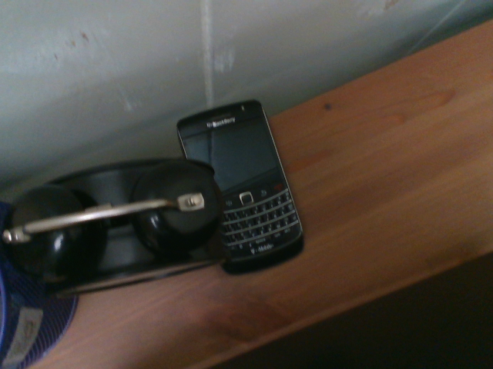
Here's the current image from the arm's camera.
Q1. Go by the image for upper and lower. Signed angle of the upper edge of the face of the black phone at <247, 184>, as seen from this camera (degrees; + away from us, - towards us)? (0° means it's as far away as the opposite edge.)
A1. 6

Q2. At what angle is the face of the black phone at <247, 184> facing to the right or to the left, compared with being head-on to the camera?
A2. right by 5 degrees

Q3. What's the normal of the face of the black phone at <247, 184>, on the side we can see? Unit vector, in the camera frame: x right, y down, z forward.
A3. (0.08, -0.10, -0.99)

